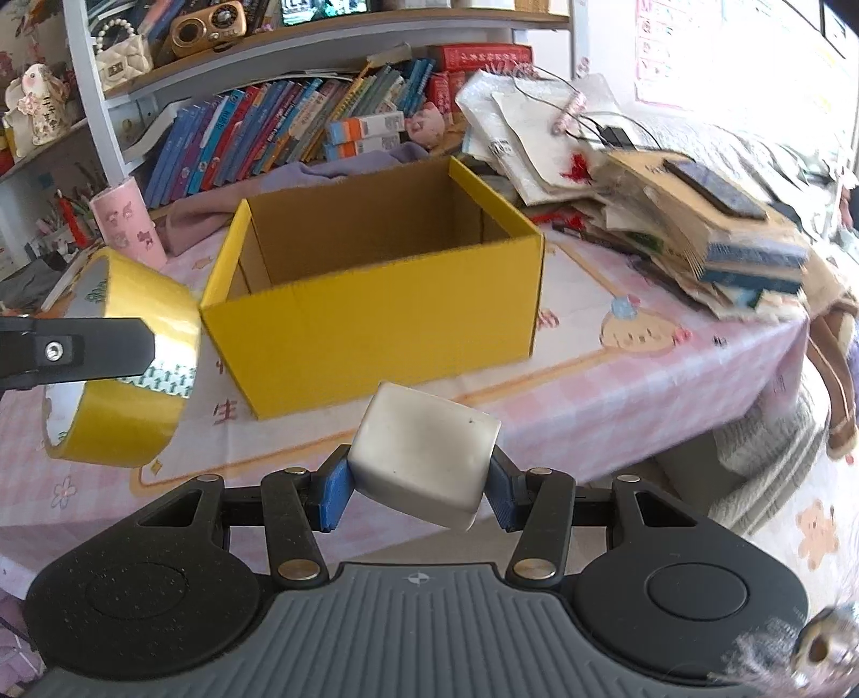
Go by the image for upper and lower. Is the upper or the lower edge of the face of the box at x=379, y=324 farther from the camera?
the lower edge
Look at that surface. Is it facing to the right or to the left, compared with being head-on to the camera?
to the right
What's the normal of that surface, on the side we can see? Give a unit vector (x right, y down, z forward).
x=0.26, y=0.66, z=-0.70
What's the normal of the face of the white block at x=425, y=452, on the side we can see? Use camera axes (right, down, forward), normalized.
x=-0.01, y=-0.59, z=-0.81
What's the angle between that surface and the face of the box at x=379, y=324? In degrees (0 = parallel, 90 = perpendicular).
80°
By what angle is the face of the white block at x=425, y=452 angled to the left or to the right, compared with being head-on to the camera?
1° to the left
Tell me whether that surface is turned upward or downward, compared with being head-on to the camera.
upward
